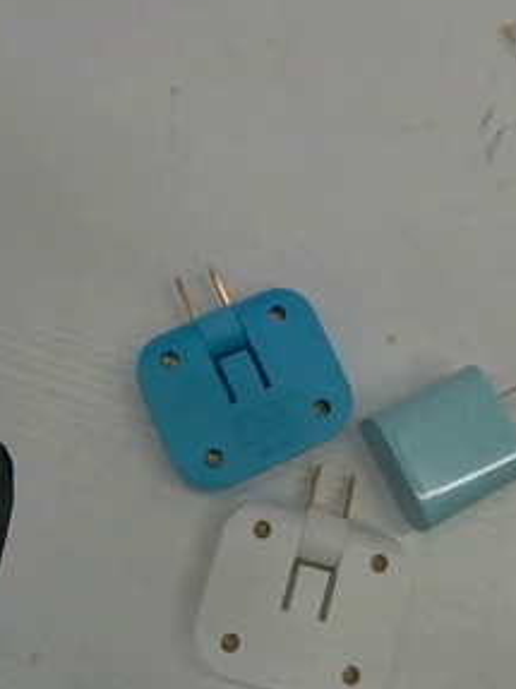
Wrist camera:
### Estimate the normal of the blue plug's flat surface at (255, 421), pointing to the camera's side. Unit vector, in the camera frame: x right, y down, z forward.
[0.07, -0.20, -0.98]

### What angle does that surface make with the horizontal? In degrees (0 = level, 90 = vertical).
1 deg

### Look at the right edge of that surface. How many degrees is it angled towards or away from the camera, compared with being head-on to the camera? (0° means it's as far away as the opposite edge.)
4 deg away from the camera

